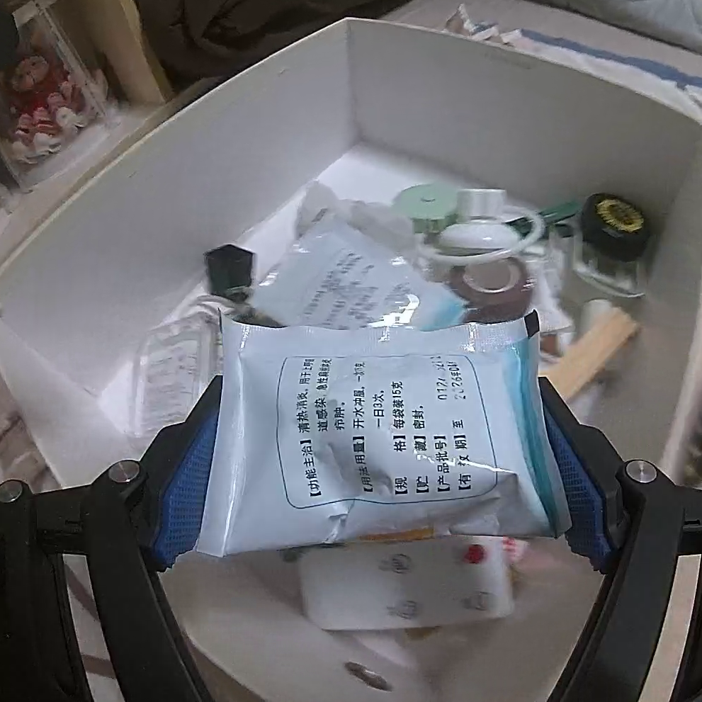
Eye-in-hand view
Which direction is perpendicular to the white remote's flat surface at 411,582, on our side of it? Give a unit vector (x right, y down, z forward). (-0.28, -0.23, -0.93)
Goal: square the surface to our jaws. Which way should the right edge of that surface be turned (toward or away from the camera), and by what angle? Turn it away from the camera by 12 degrees.
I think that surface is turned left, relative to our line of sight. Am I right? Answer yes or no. Yes.
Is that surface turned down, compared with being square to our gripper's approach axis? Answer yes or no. No.
